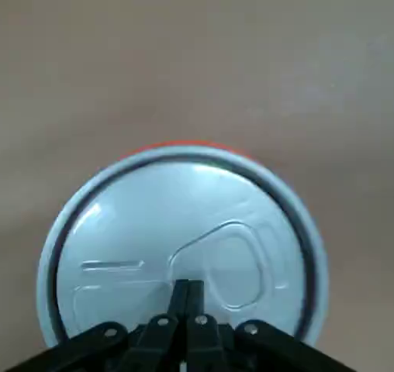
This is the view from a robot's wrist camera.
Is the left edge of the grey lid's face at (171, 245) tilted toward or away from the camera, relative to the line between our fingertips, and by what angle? toward by 3 degrees
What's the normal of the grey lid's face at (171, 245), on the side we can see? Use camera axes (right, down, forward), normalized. [0.01, -0.06, -1.00]
